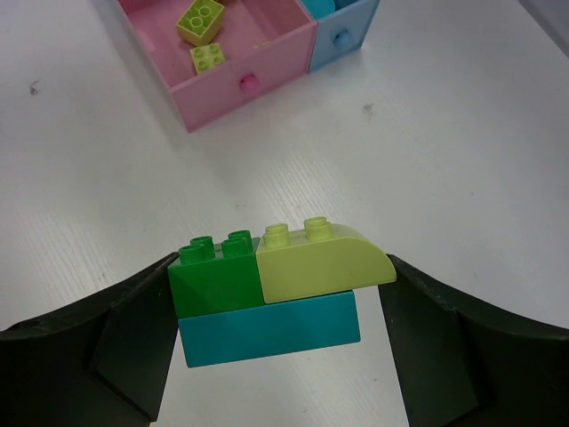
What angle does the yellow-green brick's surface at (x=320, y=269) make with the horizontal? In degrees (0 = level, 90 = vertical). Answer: 22 degrees
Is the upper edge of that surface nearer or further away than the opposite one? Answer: nearer
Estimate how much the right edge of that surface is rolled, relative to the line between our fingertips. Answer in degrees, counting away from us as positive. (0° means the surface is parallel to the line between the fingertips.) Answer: 3
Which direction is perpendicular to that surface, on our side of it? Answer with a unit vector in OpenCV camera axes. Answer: [0.04, 0.13, -0.99]
